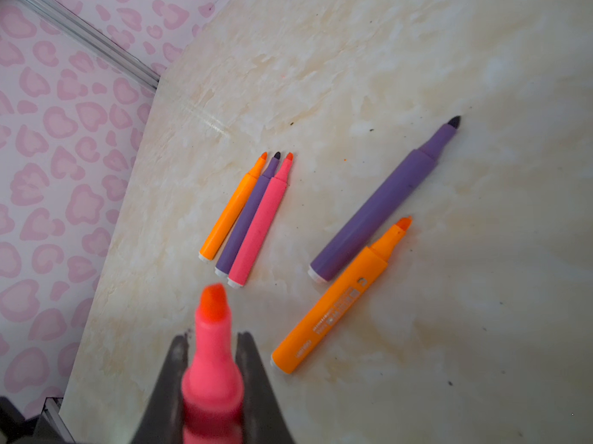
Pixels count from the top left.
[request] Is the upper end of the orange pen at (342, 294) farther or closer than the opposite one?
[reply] Closer.
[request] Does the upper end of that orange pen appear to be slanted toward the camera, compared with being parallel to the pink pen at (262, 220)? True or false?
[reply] True.
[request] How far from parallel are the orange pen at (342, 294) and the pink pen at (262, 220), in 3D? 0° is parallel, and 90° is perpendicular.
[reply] 18°.
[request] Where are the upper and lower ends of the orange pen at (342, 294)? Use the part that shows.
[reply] (409, 217) and (277, 369)
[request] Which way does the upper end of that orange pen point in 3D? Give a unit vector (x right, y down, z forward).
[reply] (0.62, -0.78, -0.14)
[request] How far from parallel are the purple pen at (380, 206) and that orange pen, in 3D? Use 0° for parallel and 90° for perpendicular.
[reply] 3°.
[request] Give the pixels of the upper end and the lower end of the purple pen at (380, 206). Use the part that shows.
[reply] (460, 116) and (314, 280)
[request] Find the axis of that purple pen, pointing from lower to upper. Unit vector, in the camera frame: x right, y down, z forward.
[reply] (0.63, -0.76, -0.17)
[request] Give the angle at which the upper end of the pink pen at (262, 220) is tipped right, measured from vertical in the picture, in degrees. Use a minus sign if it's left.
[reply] 24
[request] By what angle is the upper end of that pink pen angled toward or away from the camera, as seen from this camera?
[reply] 2° away.
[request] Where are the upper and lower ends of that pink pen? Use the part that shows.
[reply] (292, 153) and (232, 287)
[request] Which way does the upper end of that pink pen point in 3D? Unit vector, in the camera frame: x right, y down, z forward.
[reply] (0.42, -0.91, 0.07)
